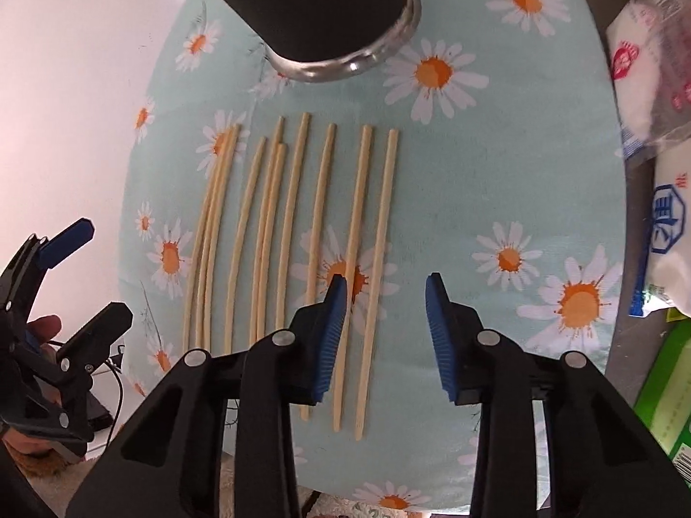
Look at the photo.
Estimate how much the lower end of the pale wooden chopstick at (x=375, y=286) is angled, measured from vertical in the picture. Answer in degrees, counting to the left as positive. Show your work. Ends: lower (x=357, y=440); upper (x=394, y=129)
Result: 7
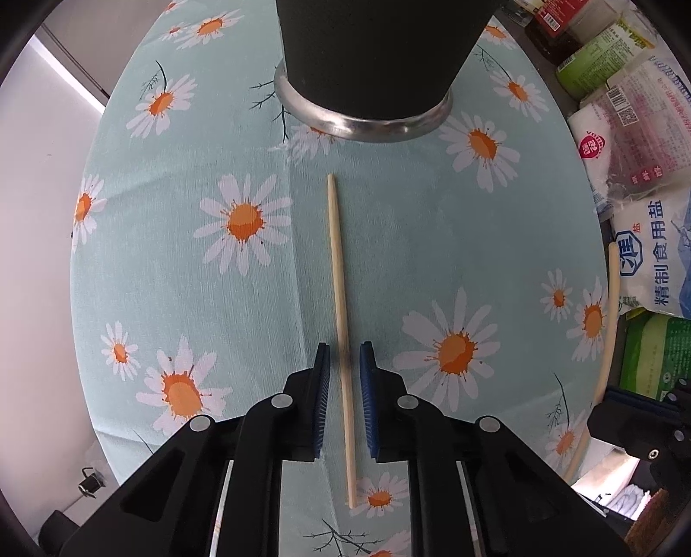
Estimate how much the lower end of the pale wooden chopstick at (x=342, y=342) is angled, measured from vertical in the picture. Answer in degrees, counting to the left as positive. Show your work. Ends: lower (x=355, y=508); upper (x=332, y=173)
Result: -4
